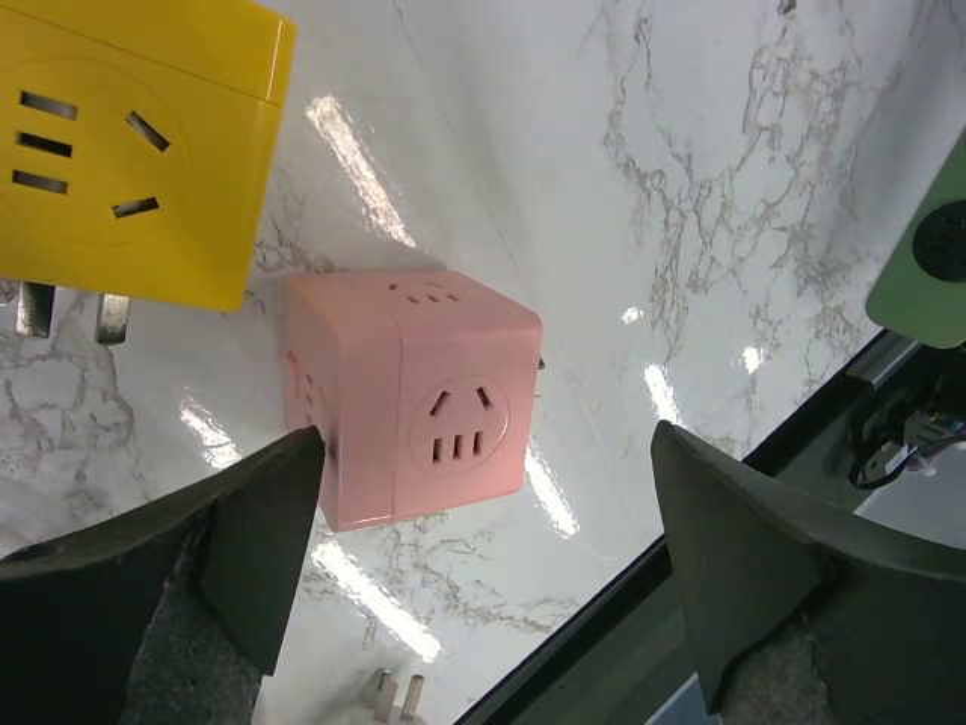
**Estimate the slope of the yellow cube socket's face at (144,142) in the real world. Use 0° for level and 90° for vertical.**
2°

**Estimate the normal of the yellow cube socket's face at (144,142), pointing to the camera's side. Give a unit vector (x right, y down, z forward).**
(0.51, 0.35, -0.79)

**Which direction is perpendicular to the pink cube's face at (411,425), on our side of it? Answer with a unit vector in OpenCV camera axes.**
(0.46, 0.35, -0.81)

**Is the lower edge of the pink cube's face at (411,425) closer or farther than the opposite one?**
Farther

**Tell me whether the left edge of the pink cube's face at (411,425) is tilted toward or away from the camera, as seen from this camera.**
Toward

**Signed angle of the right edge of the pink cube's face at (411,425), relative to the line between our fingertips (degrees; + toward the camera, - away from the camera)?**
-28

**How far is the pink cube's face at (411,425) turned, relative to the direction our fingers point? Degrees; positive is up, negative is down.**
26

